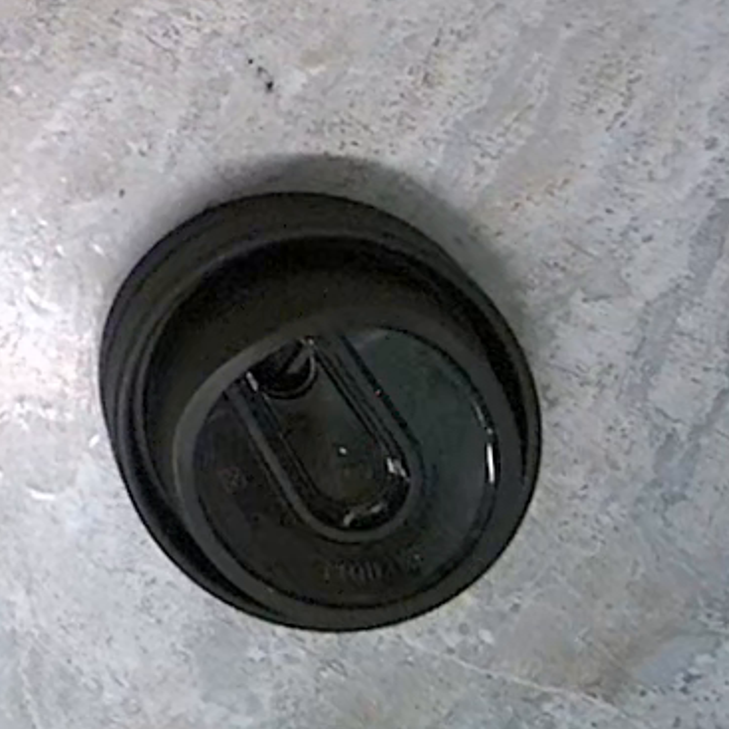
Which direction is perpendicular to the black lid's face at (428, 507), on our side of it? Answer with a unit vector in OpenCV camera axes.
x=0.31, y=0.43, z=-0.85

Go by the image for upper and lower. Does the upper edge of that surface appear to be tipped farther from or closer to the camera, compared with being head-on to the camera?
closer to the camera

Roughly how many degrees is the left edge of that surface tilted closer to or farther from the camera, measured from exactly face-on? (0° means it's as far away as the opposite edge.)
22° closer to the camera

